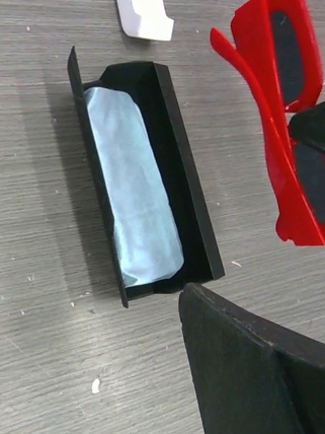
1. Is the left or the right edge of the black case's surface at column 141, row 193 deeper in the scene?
the right edge
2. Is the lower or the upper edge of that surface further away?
the upper edge
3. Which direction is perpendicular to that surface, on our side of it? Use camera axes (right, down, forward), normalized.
x=0.68, y=-0.23, z=-0.69
